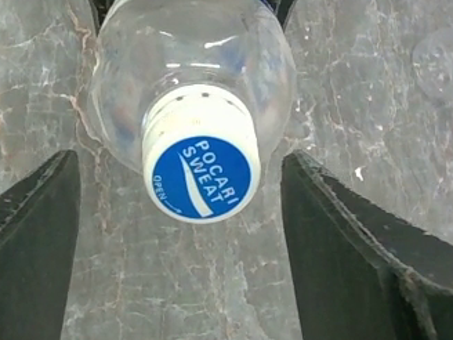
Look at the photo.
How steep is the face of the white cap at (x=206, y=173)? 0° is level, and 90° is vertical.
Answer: 32 deg
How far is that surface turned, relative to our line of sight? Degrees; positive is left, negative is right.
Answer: -6
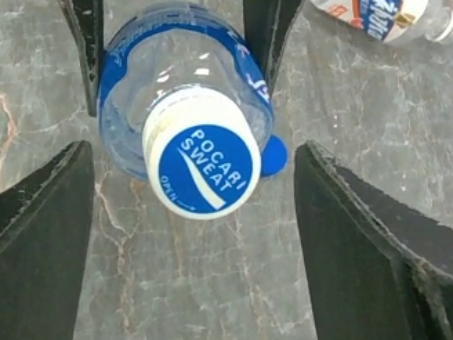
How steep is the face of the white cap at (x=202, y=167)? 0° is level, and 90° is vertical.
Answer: 33 deg
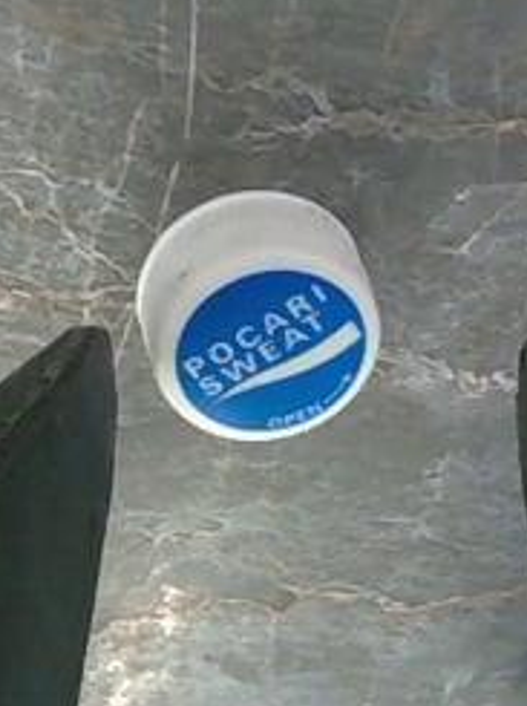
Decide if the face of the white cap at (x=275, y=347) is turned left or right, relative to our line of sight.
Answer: right
